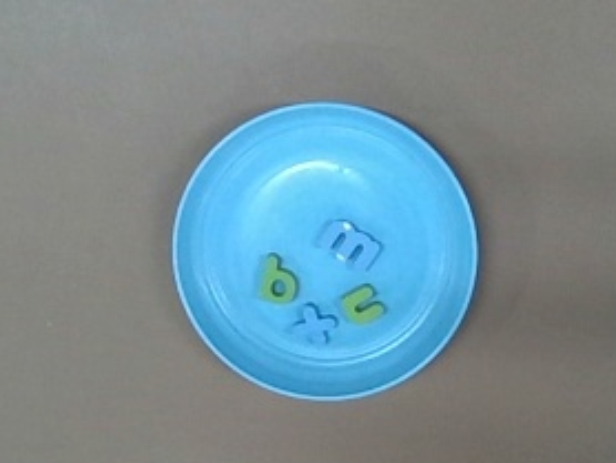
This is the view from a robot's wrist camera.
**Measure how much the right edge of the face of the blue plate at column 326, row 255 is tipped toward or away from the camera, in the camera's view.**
Toward the camera by 4 degrees.

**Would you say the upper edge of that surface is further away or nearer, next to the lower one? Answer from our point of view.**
Nearer.

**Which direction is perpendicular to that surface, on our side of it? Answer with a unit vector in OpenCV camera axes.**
(-0.09, 0.18, -0.98)

